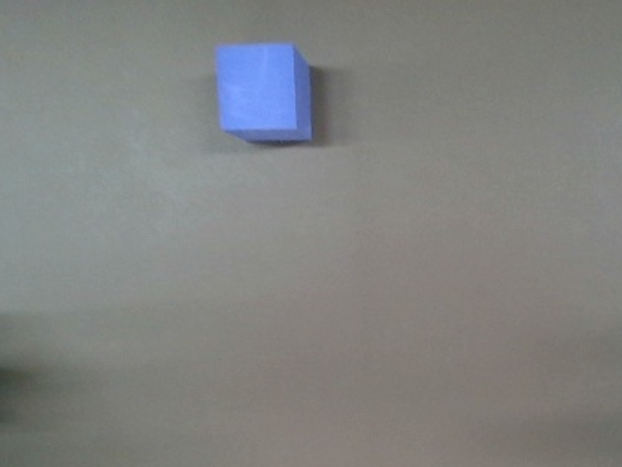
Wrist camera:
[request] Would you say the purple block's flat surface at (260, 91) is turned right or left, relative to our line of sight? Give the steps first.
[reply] Normal (right, down, forward): x=-0.17, y=0.04, z=-0.98
Result: Left
